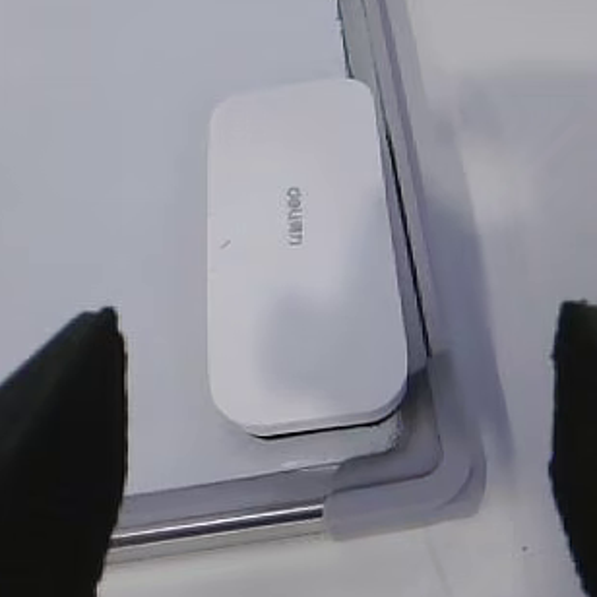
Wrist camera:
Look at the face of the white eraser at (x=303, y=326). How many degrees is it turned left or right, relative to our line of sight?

8° left

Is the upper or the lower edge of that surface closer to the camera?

lower

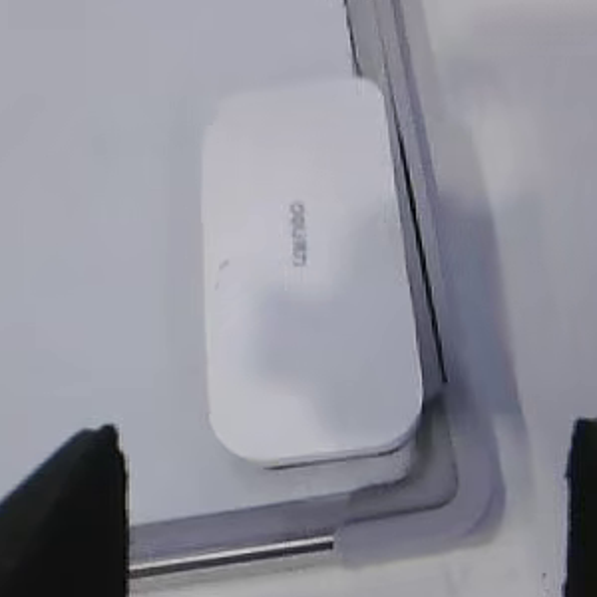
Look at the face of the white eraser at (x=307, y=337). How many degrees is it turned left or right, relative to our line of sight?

9° left

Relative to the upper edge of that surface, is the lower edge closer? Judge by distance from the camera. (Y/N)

Y

